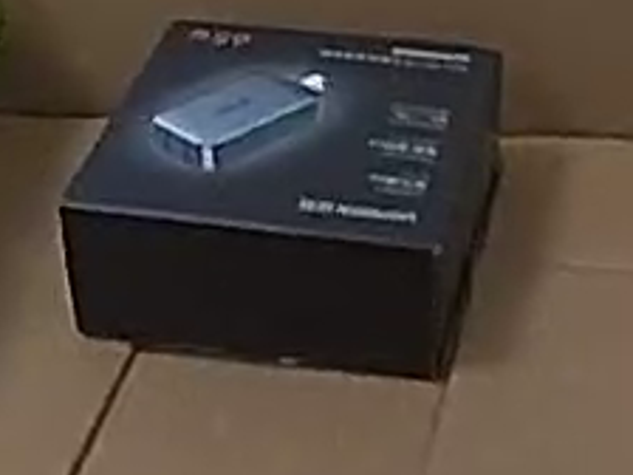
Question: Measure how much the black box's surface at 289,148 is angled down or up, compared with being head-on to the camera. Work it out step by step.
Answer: Normal (right, down, forward): [-0.04, -0.79, -0.61]
Result: 55 deg up

